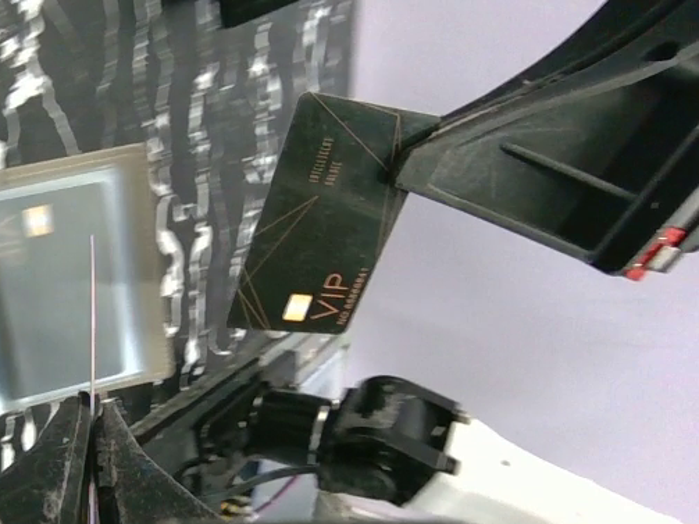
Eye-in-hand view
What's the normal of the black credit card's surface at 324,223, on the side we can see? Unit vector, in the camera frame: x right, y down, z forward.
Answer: (0.38, 0.41, -0.83)
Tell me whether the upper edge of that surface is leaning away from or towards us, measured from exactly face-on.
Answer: towards
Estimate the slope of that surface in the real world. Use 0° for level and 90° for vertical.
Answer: 53 deg
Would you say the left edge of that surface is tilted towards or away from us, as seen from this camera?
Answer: towards
